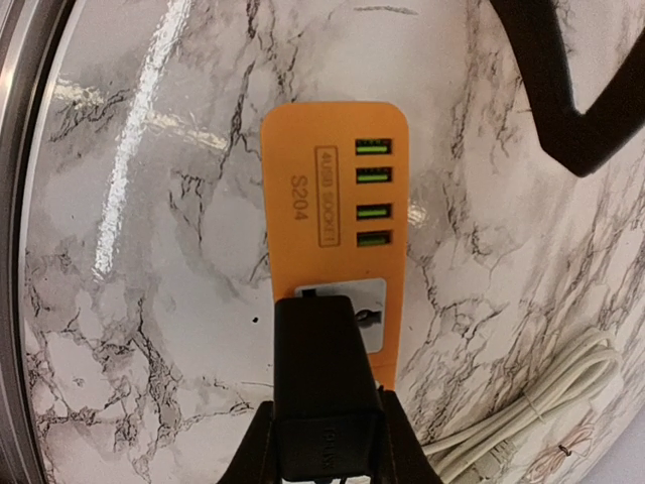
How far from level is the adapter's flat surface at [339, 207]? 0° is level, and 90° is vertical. 2 degrees.
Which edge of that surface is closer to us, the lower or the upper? Upper.
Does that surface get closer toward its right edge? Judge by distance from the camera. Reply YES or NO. NO
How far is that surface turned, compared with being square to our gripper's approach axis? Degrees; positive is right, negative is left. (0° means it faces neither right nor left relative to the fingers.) 7
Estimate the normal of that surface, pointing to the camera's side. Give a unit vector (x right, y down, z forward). (0.15, 0.31, -0.94)
